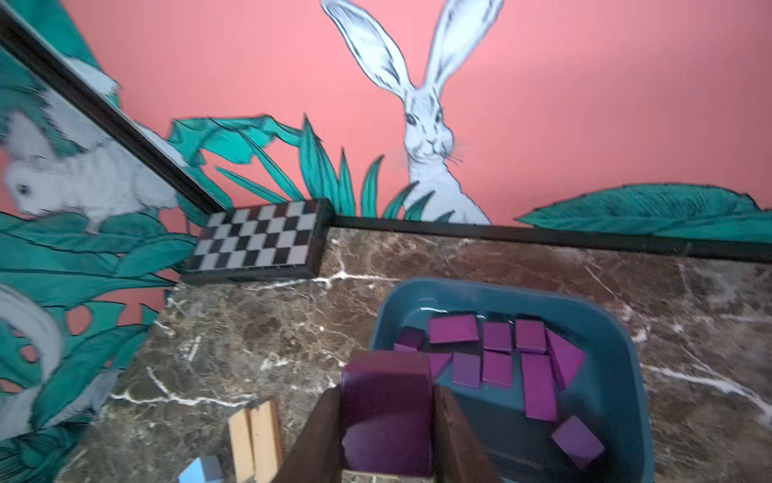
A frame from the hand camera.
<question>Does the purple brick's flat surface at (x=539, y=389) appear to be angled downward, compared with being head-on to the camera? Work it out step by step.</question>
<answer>Normal (right, down, forward): x=-0.31, y=-0.54, z=-0.78
Result: No</answer>
